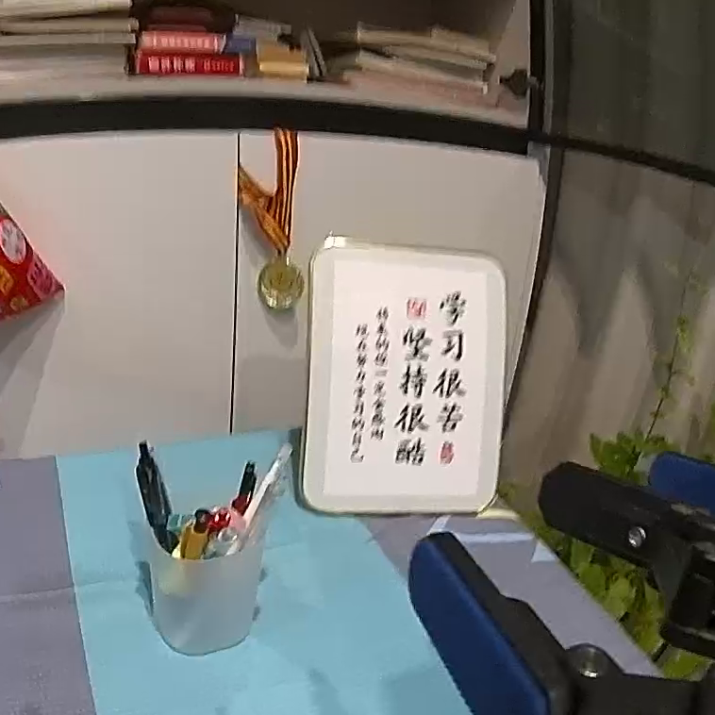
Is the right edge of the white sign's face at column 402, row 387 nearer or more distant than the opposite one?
More distant.
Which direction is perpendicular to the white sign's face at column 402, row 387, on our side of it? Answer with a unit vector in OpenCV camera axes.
x=0.20, y=-0.02, z=-0.98
